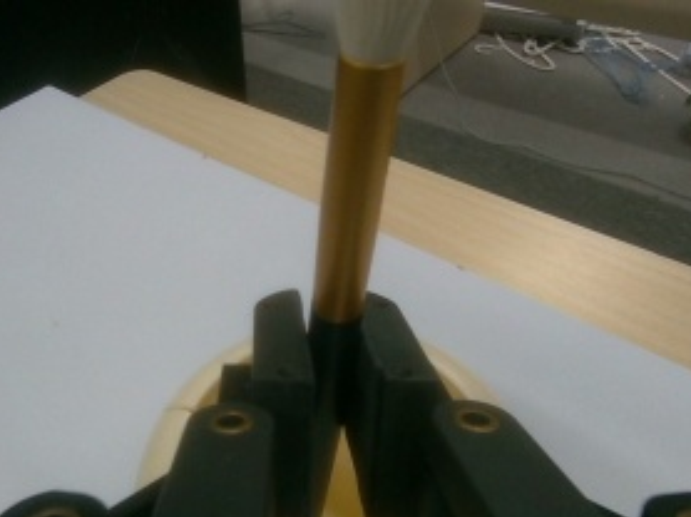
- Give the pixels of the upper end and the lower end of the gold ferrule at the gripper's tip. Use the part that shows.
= (370, 60) and (337, 323)
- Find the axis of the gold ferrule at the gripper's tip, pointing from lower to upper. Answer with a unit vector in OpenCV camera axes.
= [0.10, -0.85, -0.51]
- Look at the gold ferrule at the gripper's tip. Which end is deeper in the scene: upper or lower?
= Lower
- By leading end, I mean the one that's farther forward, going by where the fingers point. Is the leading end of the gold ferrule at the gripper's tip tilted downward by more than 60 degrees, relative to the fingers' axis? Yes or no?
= Yes
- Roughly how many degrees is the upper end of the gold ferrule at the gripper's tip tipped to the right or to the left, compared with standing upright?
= Right by 3 degrees
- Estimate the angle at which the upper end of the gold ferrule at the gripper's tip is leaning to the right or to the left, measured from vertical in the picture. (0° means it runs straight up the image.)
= Right by 7 degrees
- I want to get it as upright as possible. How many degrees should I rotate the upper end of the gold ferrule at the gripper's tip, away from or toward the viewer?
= Turn it toward the viewer by 14 degrees
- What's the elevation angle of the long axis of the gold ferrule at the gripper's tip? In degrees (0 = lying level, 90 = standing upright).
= 75 degrees
